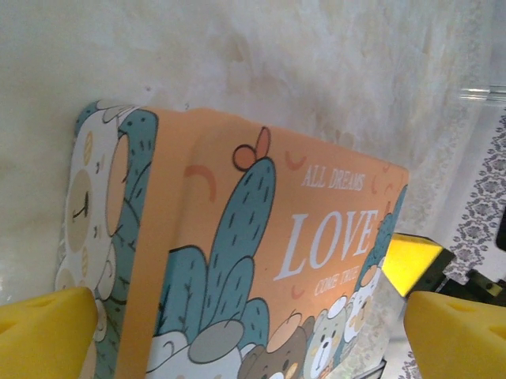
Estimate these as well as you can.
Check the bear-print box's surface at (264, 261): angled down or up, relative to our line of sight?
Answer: Down.
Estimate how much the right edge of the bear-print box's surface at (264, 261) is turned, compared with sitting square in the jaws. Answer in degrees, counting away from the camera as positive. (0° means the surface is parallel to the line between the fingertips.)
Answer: 46
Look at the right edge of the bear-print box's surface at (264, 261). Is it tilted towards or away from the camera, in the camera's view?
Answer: Away.
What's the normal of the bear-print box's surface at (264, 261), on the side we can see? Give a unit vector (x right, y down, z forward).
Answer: [0.73, 0.27, -0.63]
